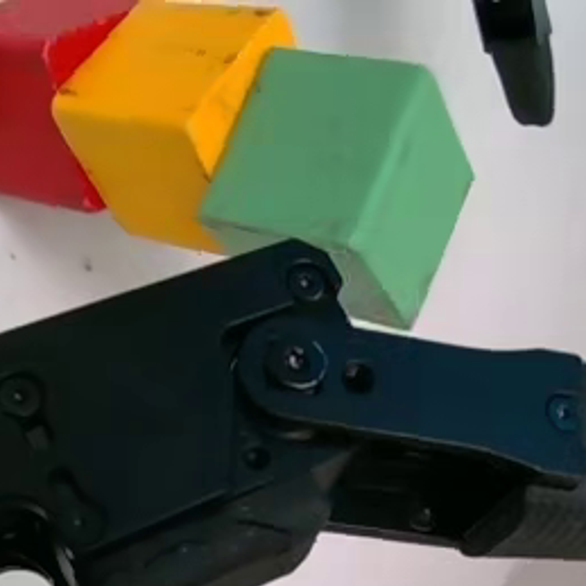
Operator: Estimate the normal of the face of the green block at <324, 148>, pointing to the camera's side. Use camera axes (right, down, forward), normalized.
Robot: x=-0.42, y=-0.41, z=-0.81
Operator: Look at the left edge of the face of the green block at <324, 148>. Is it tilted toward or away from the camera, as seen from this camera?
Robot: Away from the camera.
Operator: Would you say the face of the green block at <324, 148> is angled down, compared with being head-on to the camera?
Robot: No.
